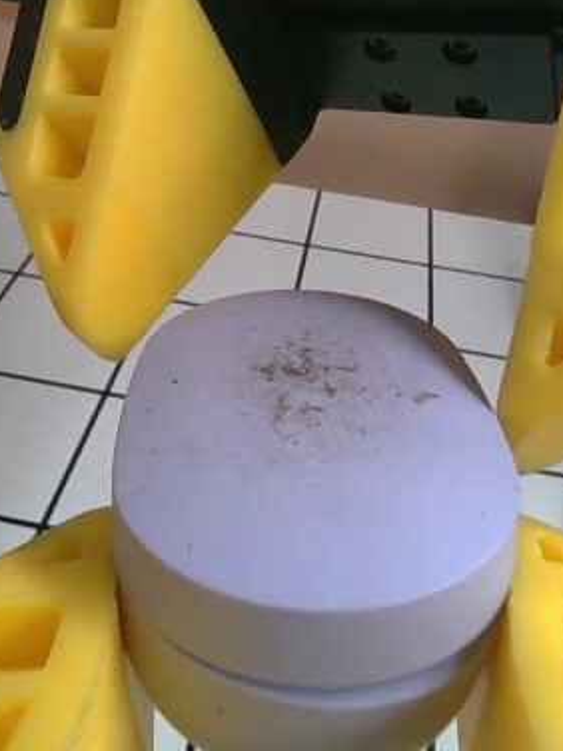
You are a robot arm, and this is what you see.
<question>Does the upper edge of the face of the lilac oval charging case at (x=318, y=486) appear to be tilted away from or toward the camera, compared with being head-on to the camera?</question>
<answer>Away from the camera.</answer>
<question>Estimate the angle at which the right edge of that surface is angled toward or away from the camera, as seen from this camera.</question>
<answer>4 deg away from the camera.</answer>
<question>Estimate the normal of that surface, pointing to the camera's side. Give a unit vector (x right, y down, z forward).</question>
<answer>(0.03, -0.77, -0.64)</answer>
